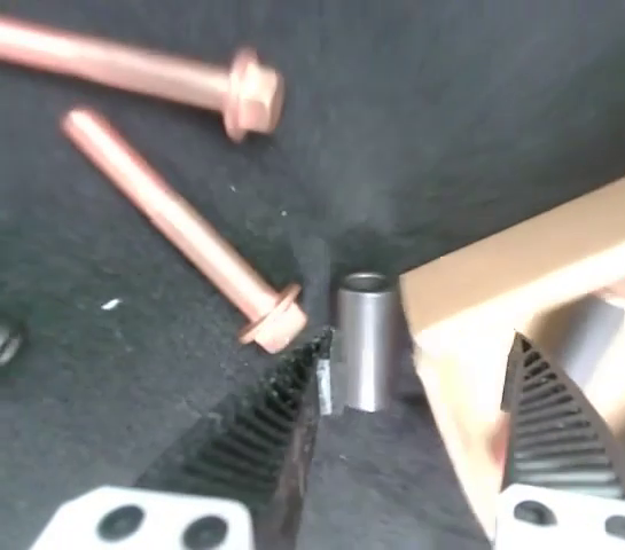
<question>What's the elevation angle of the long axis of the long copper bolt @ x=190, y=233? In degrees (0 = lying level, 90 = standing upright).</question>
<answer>10°</answer>
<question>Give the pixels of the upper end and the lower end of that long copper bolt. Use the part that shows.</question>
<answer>x=70, y=111 and x=293, y=338</answer>
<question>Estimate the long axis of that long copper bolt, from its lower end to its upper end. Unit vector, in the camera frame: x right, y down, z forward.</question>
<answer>[-0.69, -0.72, -0.04]</answer>
